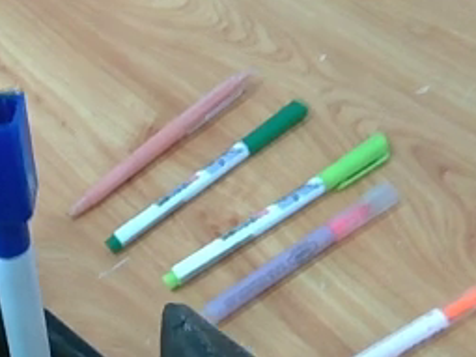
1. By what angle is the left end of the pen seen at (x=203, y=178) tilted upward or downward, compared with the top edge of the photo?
down by 36 deg
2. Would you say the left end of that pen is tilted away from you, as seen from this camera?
no
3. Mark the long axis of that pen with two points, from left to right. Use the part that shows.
(x=108, y=247) and (x=305, y=105)
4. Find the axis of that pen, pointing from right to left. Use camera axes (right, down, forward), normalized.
(-0.78, 0.58, -0.24)
